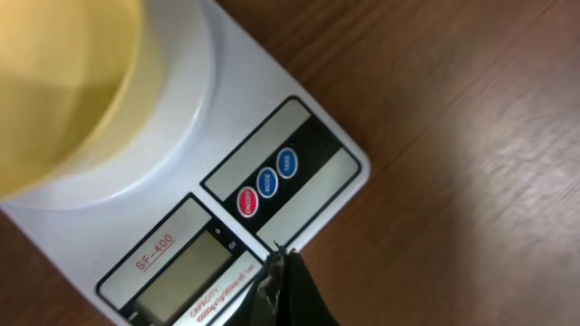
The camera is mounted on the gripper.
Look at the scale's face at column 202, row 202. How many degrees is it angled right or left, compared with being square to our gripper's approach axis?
5° right

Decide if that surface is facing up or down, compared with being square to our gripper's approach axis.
Up

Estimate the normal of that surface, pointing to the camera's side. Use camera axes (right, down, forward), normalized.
[0.08, -0.02, -1.00]

